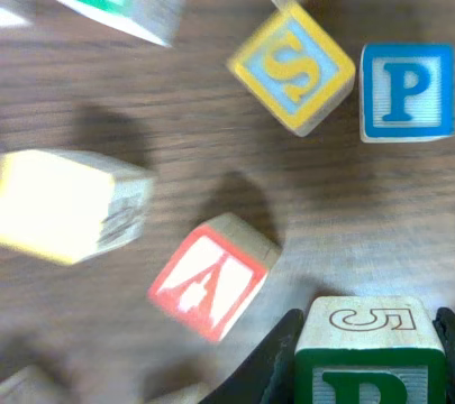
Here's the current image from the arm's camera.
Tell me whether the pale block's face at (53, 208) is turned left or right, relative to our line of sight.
left
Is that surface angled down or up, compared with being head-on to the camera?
down
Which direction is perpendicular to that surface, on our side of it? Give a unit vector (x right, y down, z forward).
(-0.30, 0.13, -0.95)
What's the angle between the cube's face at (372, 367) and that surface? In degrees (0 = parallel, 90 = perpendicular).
6°
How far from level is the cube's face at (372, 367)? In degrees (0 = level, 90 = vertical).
4°
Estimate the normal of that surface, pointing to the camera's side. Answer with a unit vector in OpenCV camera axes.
(-0.35, 0.04, -0.94)
